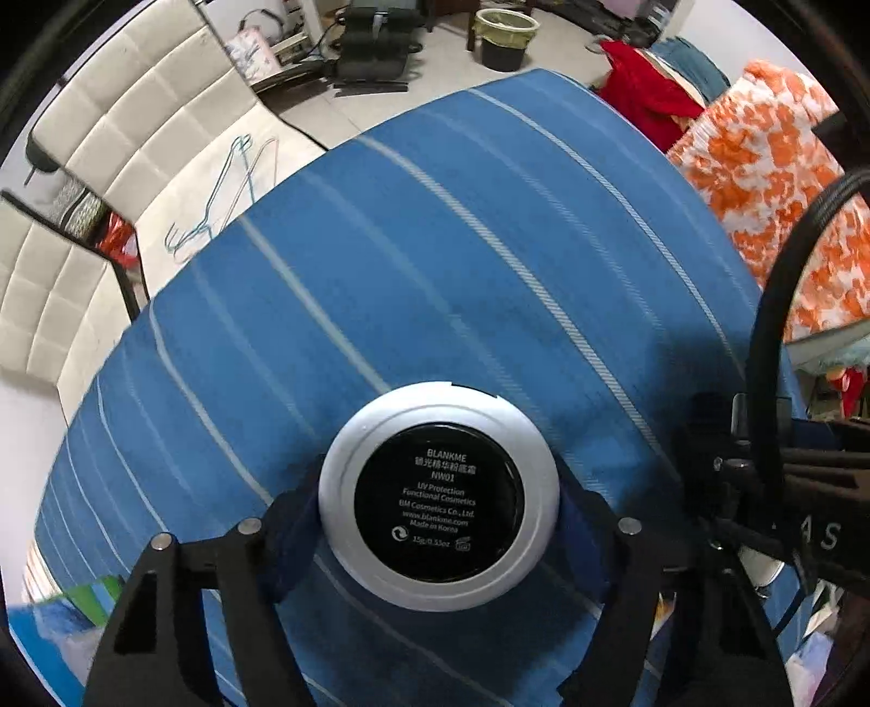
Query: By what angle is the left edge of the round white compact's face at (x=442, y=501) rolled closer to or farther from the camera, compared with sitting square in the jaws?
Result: 2° farther
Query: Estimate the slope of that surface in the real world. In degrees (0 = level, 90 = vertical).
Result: 4°
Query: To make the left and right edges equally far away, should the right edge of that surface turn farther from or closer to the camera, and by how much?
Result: 0°
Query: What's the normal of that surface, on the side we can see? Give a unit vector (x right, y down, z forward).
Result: (-0.02, -0.22, -0.98)
